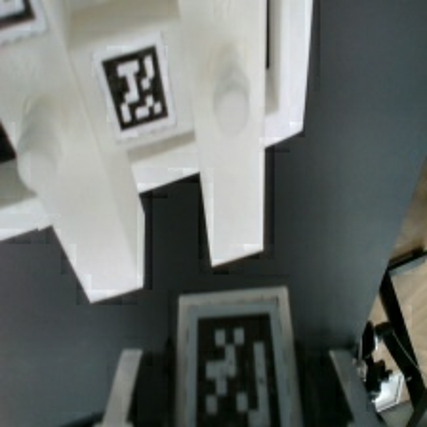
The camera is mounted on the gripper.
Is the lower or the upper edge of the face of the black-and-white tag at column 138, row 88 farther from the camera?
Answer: Lower.
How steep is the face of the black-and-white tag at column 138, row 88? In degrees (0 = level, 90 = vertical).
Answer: 4 degrees.
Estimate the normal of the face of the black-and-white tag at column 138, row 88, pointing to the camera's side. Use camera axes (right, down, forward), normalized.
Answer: [0.17, 0.74, -0.65]
